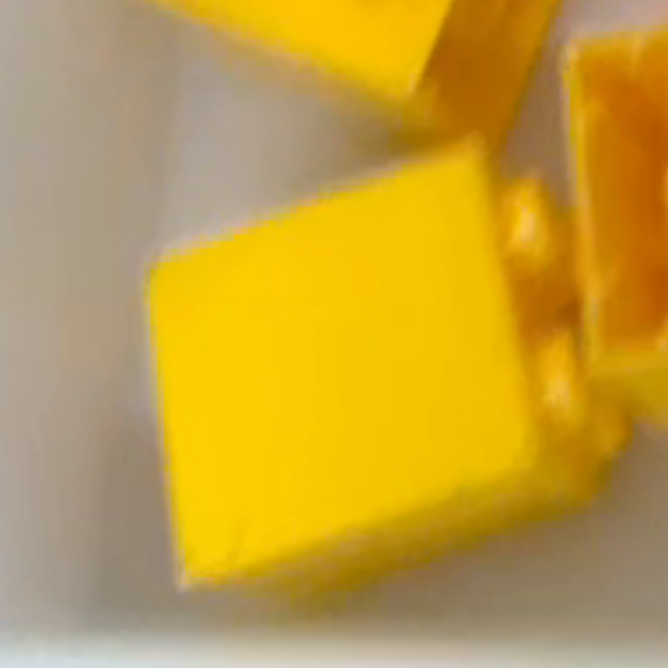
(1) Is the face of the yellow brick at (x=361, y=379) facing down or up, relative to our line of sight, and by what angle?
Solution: up by 10 degrees
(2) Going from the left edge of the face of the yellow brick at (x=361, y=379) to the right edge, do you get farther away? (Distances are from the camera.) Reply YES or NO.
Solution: NO
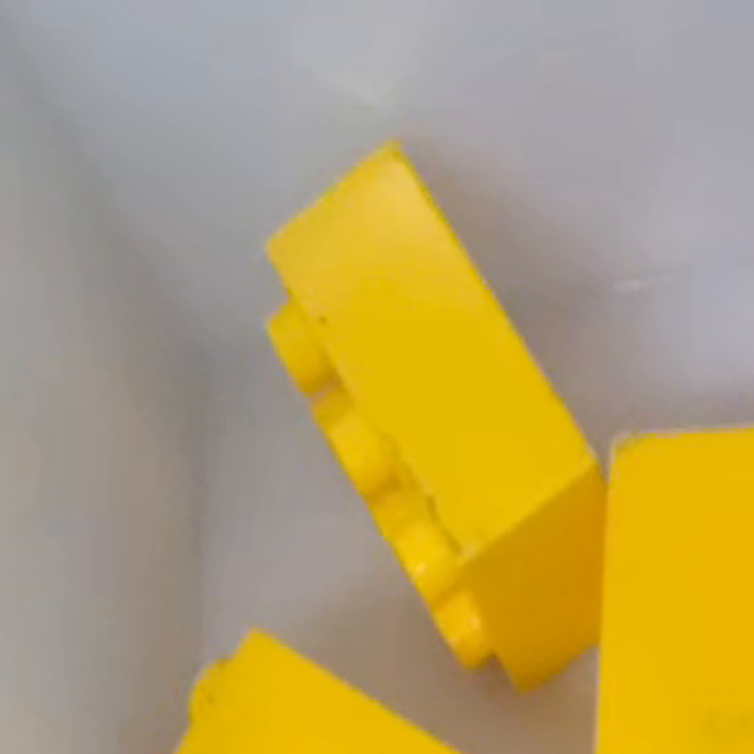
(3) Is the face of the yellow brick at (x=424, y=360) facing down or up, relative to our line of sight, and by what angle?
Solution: up by 33 degrees
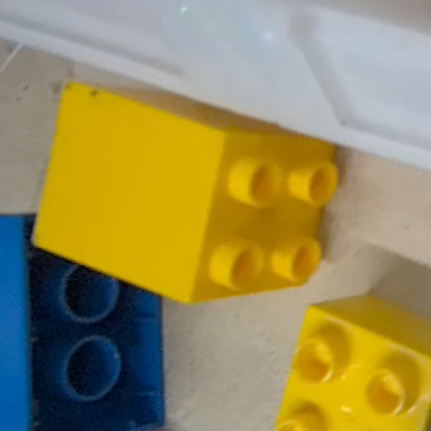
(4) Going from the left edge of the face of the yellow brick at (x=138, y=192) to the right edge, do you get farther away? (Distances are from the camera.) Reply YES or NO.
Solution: NO
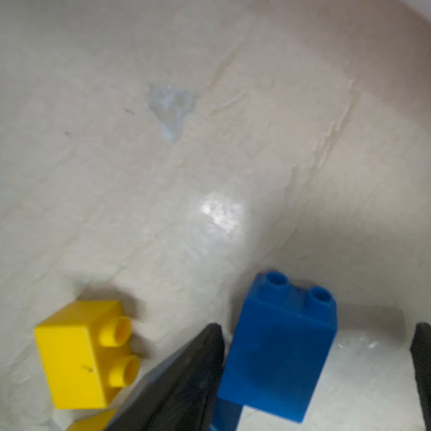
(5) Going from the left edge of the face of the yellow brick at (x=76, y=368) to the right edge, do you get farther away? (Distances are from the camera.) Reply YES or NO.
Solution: NO
